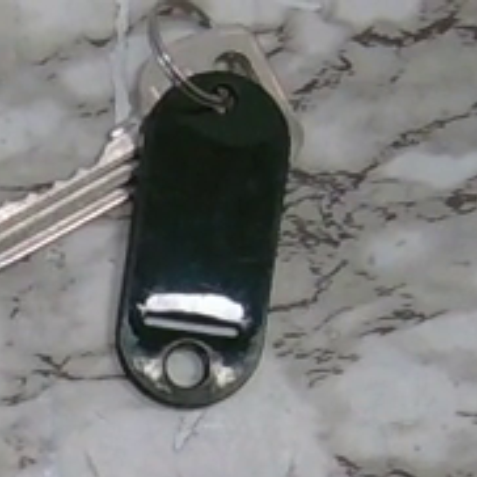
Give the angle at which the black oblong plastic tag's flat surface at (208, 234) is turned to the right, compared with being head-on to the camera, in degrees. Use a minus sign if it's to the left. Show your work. Normal (right, down, forward): x=0.35, y=-0.31, z=-0.89
Result: 20
